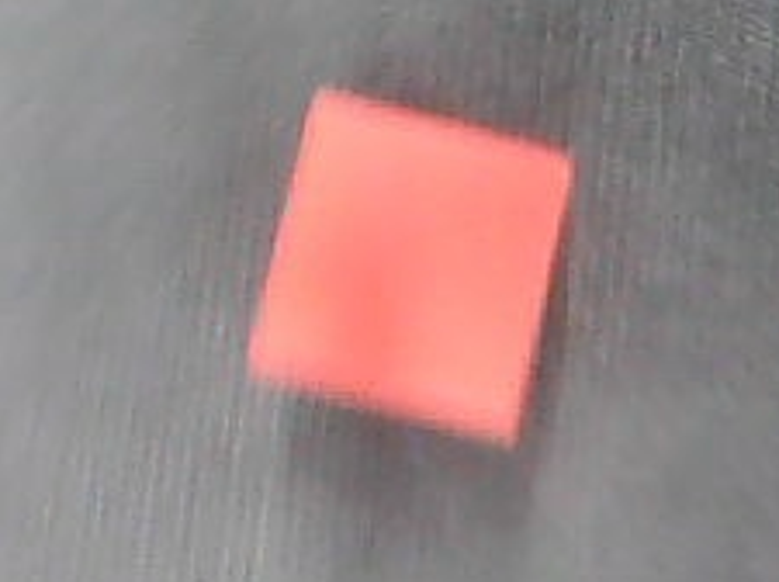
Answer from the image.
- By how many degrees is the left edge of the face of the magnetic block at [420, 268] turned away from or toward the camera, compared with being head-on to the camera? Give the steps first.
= Normal (right, down, forward): x=-0.14, y=-0.01, z=-0.99
Result: 7 deg away from the camera.
